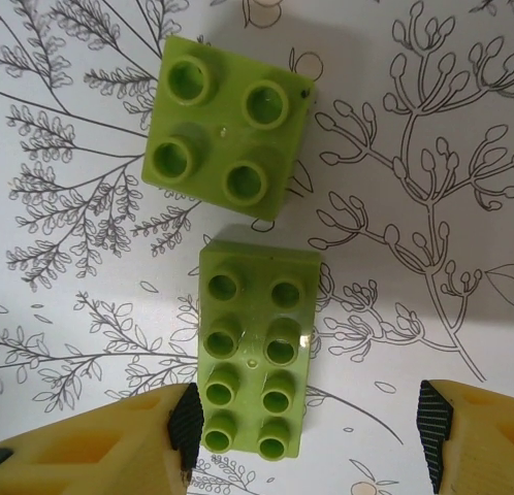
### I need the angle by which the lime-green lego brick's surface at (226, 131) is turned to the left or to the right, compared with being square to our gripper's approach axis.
2° to the left

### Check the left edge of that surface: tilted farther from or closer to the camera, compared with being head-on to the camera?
farther from the camera

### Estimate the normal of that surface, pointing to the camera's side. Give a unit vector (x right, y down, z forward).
[-0.14, 0.27, -0.95]

